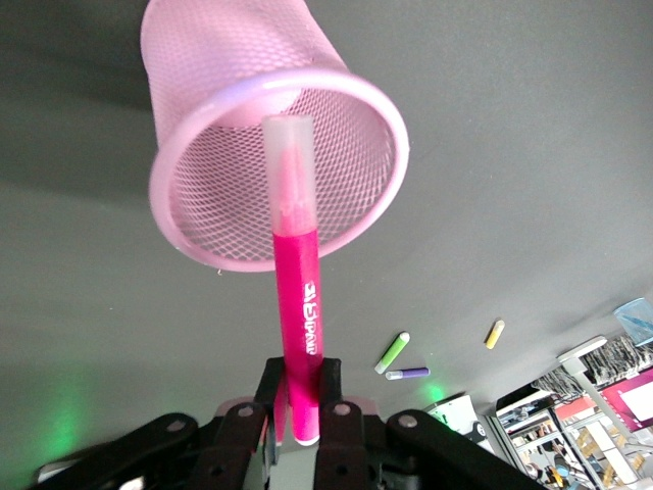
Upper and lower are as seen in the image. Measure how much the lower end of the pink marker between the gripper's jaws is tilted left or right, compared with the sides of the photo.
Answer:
3 degrees right
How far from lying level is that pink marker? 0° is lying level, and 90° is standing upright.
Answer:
32 degrees
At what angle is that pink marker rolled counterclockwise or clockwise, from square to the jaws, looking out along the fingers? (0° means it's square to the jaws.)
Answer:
0 degrees
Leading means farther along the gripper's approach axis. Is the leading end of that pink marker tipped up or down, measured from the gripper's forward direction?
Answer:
down
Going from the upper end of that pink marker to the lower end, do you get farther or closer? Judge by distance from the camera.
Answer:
farther
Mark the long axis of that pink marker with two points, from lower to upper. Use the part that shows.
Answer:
(308,444) and (288,116)
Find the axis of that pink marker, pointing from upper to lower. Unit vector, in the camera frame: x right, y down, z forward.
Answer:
x=0.03, y=0.93, z=0.36
